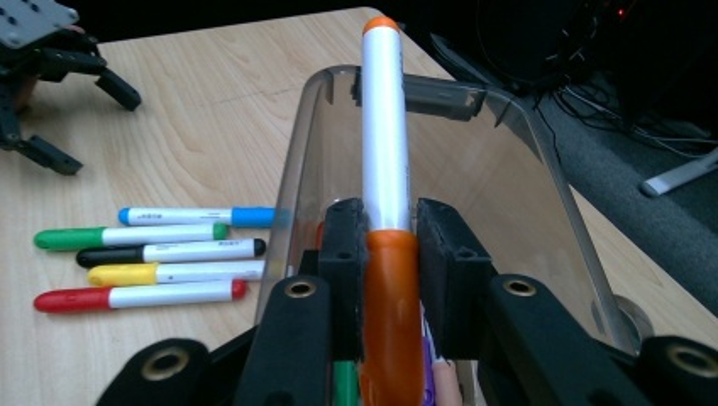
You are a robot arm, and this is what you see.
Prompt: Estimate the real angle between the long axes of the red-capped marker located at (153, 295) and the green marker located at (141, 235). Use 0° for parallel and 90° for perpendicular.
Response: 1°

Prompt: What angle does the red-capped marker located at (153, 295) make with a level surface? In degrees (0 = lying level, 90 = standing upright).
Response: 1°

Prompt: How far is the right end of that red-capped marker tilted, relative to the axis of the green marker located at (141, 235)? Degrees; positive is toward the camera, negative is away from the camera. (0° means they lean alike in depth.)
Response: -1

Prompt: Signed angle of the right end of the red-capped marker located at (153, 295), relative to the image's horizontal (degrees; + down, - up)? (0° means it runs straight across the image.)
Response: -4

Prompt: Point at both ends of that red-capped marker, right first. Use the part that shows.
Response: (246, 289) and (34, 303)

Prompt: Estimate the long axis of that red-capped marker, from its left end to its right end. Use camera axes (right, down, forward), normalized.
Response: [0.98, -0.02, 0.22]

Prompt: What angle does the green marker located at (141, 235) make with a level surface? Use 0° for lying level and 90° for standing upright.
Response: 0°

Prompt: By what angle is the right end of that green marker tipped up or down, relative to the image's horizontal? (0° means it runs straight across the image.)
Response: 3° up

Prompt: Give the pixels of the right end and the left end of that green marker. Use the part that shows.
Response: (226, 230) and (34, 241)

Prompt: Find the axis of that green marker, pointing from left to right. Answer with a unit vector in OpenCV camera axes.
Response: [0.98, -0.04, 0.21]

